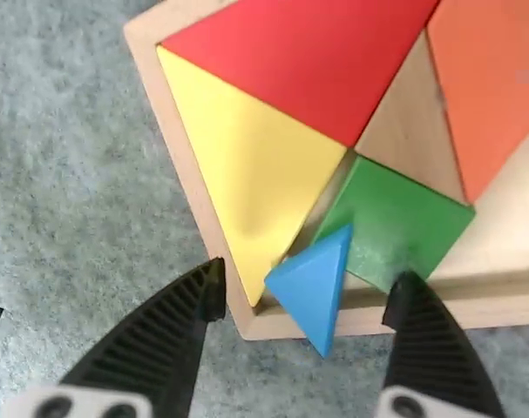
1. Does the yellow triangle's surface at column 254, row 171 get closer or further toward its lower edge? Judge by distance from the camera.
further
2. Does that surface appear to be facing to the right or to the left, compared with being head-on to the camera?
left
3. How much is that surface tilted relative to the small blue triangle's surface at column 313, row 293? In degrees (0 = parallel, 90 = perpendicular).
3 degrees
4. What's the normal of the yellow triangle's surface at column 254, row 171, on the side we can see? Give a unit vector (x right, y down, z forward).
[-0.35, 0.34, -0.87]
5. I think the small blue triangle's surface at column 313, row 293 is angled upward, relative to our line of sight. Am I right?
nope
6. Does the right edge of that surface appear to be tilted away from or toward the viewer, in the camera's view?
toward
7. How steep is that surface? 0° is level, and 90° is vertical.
1 degree
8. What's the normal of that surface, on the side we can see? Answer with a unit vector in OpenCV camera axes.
[-0.38, 0.29, -0.88]
